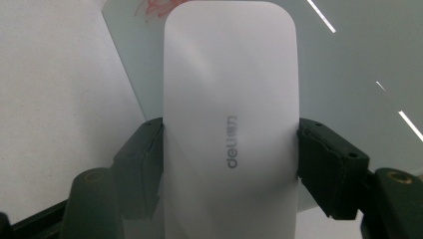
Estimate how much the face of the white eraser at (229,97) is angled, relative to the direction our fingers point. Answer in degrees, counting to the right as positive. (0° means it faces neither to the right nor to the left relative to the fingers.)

0

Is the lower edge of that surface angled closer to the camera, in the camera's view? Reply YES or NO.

YES

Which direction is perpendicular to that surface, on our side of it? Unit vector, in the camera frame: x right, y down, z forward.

x=0.00, y=-0.22, z=-0.98

